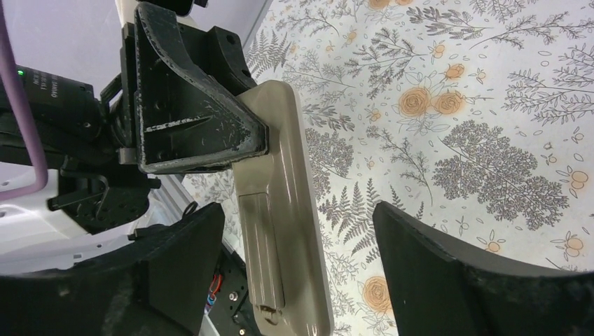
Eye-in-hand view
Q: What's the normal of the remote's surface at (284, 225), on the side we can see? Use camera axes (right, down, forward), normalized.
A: [-0.35, 0.00, -0.94]
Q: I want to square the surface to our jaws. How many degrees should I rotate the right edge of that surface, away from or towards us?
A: turn it away from us by 20 deg
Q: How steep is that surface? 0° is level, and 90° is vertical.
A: 21 deg
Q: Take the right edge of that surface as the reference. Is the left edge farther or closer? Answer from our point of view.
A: farther
